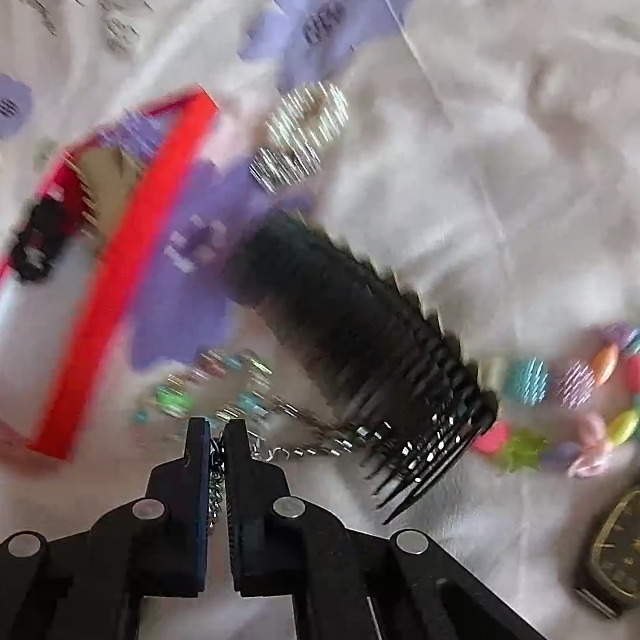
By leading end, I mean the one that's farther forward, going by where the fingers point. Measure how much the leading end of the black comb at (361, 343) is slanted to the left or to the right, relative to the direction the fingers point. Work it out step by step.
Ends: upper (250, 225); lower (462, 466)
Axis, lower to upper (right, down, forward): [-0.51, -0.59, 0.63]
Fingers: [-0.26, -0.24, 0.93]
Result: left by 21 deg
